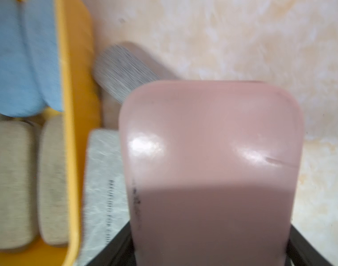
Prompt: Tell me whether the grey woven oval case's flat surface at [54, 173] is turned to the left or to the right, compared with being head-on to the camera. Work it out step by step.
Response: Normal (right, down, forward): (-0.27, -0.04, -0.96)
Result: Left

